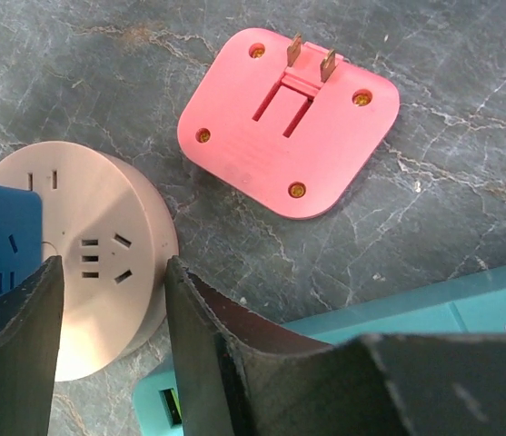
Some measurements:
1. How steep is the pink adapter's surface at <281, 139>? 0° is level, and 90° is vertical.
0 degrees
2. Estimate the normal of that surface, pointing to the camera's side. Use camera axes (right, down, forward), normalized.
[-0.13, -0.05, -0.99]
